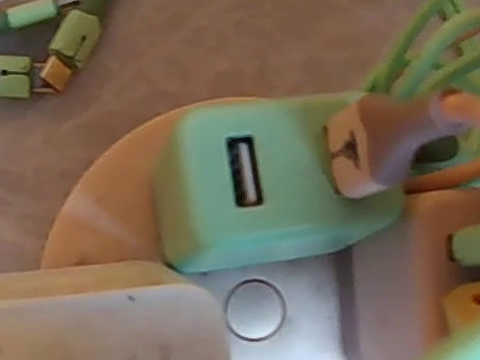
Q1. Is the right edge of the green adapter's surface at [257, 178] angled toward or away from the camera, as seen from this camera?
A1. away

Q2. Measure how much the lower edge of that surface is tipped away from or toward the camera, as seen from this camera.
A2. toward by 4 deg

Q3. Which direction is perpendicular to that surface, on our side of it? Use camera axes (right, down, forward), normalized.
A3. [0.22, -0.07, -0.97]

